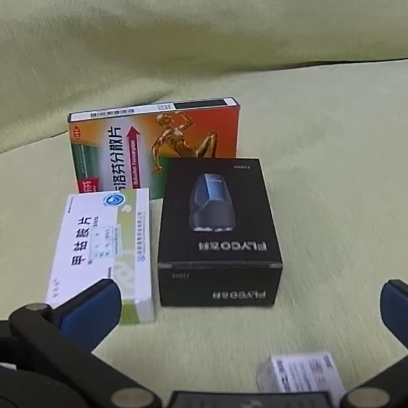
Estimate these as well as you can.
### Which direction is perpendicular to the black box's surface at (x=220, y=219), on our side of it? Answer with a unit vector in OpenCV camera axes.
[-0.01, -0.79, -0.62]

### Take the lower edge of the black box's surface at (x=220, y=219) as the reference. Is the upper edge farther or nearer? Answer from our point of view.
Farther

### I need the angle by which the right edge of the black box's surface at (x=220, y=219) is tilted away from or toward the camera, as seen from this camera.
Away from the camera by 2°

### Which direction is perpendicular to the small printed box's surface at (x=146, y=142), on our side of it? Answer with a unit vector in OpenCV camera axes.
[0.24, 0.57, -0.79]

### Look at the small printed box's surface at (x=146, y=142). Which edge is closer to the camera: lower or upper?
The upper edge

